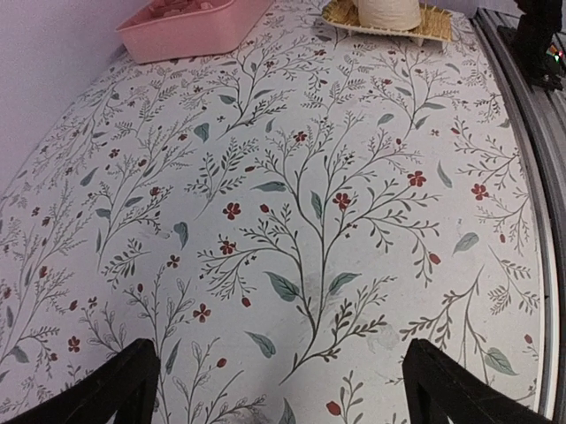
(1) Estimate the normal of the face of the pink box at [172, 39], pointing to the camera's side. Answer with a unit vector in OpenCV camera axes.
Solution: x=-0.23, y=0.89, z=-0.38
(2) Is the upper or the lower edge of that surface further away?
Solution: The lower edge.
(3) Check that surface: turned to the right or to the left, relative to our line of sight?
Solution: To the left.
